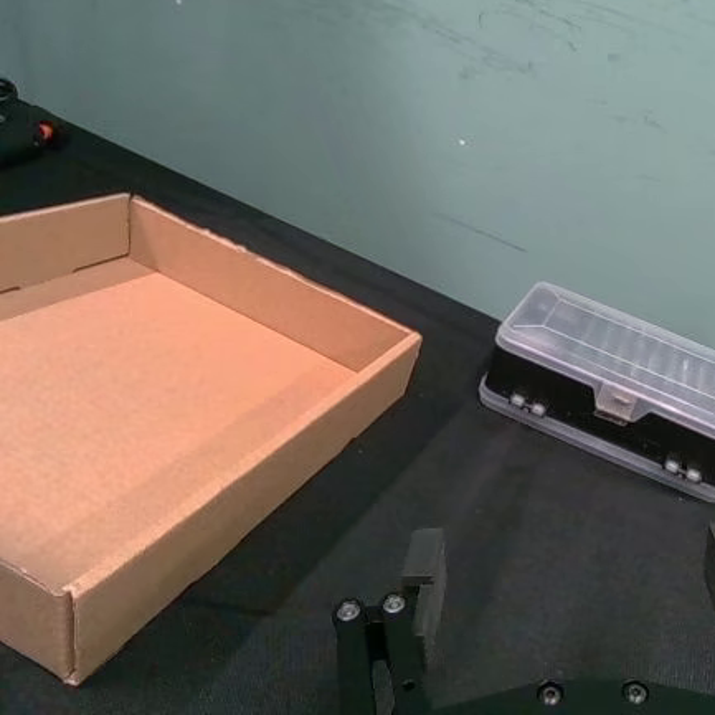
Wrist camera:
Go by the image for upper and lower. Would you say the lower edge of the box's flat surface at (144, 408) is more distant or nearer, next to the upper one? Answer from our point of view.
nearer
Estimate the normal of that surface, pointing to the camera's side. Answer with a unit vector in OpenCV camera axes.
(0.19, -0.81, -0.55)
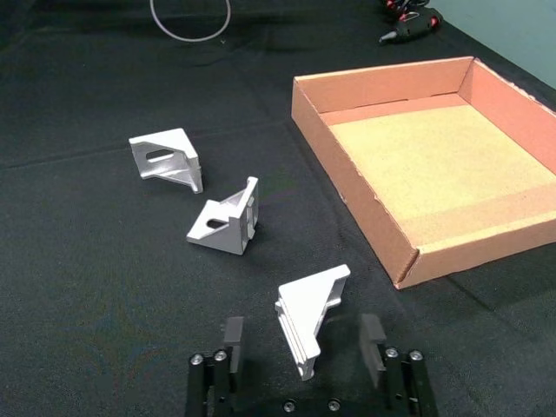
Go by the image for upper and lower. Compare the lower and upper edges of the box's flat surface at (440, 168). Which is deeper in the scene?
the upper edge
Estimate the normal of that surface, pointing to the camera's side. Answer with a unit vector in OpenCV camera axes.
(0.06, -0.65, -0.75)
